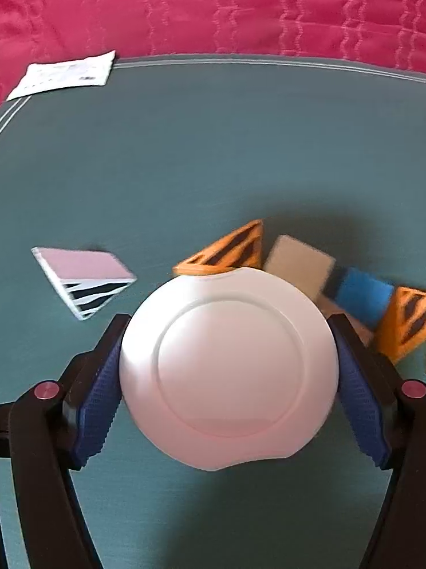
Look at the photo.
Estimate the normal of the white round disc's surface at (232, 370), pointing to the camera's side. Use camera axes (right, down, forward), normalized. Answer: x=0.03, y=-0.35, z=-0.94
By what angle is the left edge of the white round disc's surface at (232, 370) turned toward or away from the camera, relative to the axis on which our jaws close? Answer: 4 deg toward
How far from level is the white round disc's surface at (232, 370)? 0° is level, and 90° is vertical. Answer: 15 deg
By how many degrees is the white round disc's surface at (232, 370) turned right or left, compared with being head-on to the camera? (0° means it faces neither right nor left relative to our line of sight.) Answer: 4 deg right
